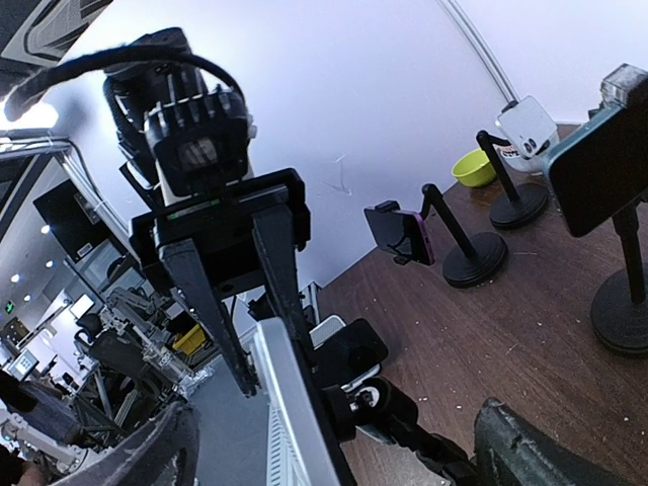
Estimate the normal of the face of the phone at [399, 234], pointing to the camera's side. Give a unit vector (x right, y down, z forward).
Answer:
[-0.85, 0.47, -0.24]
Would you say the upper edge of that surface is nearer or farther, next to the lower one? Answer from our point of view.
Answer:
nearer
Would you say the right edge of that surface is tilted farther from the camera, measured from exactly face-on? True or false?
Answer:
false
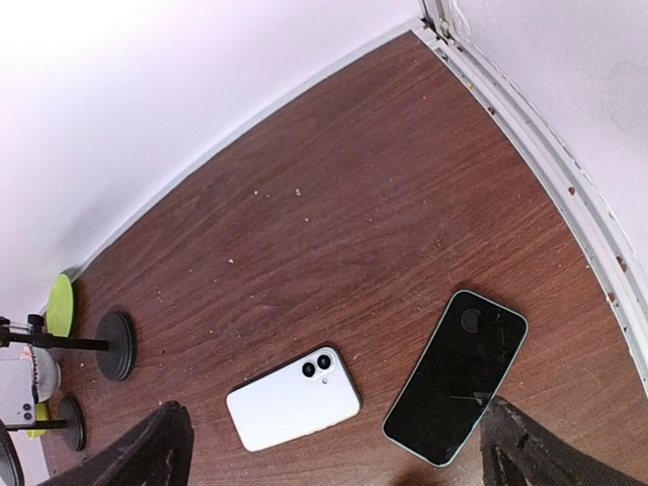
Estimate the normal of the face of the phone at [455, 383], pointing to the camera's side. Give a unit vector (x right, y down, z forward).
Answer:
[-0.45, -0.23, -0.86]
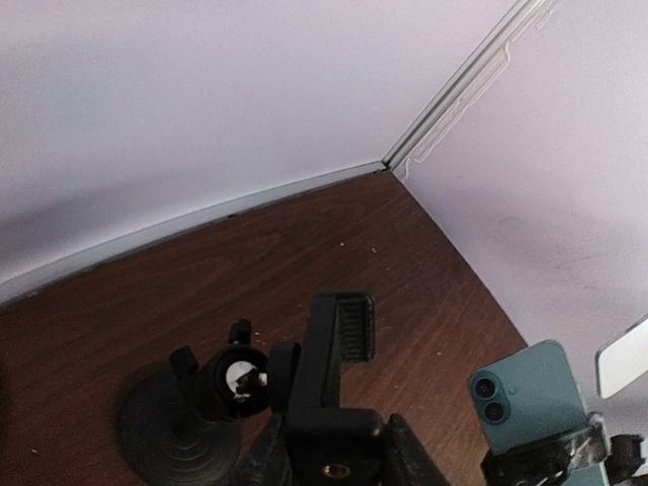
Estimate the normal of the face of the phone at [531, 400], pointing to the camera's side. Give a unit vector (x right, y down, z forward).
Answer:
[-0.64, -0.14, -0.75]
